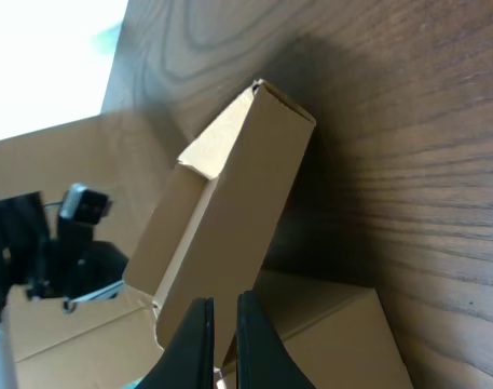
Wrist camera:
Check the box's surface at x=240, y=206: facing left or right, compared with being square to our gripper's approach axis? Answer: right
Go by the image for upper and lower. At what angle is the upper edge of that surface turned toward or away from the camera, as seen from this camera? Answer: away from the camera by 2 degrees
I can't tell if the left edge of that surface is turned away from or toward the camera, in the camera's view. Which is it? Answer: toward the camera
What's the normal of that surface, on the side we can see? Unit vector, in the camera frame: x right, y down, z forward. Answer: [0.43, -0.07, -0.90]
